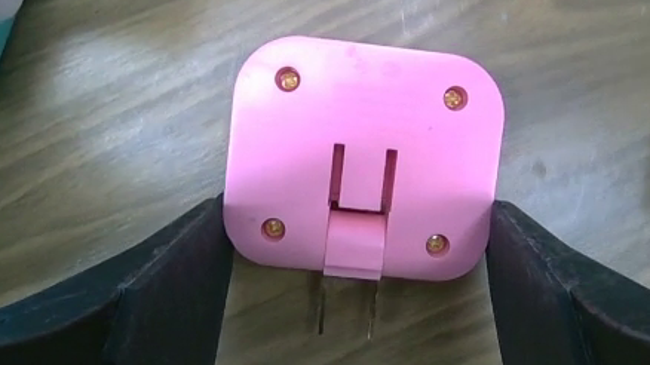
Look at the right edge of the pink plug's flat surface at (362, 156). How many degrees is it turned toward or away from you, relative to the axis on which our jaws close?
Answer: away from me by 3°
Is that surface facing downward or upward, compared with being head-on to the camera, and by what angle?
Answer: downward by 6°
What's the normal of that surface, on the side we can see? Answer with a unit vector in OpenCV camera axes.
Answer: (-0.05, 0.16, -0.99)
